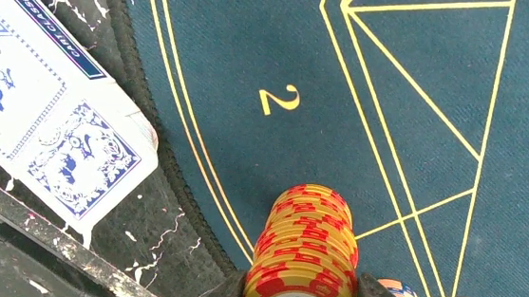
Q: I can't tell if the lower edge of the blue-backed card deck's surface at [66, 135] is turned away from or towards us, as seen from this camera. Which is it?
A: away from us
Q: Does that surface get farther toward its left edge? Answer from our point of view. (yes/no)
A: yes
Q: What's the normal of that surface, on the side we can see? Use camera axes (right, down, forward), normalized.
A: (-0.22, 0.29, -0.93)
